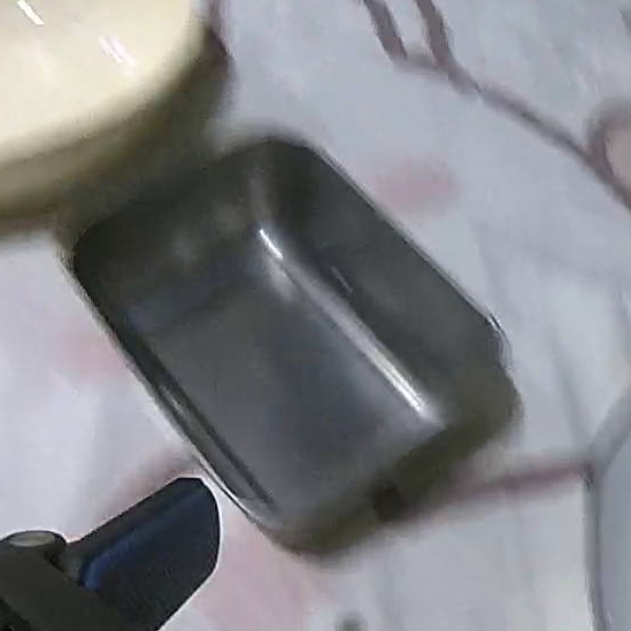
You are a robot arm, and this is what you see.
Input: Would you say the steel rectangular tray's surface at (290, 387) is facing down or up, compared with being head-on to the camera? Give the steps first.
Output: Normal (right, down, forward): (0.06, -0.57, -0.82)
Result: Up
